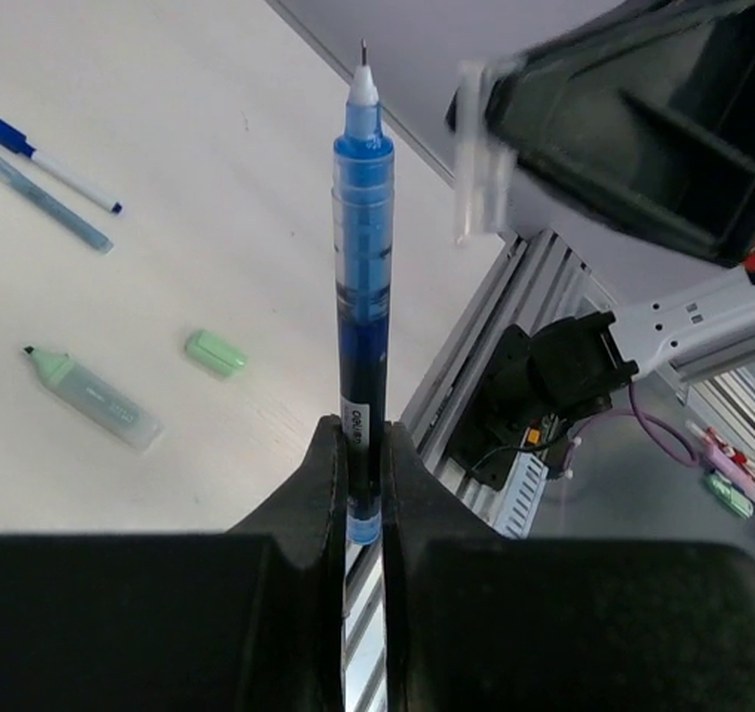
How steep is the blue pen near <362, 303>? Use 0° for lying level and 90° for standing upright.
53 deg
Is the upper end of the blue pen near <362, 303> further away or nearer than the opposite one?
nearer
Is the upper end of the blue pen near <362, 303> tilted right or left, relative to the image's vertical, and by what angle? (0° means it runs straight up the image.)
0 deg
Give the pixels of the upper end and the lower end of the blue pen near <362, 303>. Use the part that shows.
<363, 43> and <362, 543>
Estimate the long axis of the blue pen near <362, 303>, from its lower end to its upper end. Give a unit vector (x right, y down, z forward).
(0.02, -0.75, -0.66)
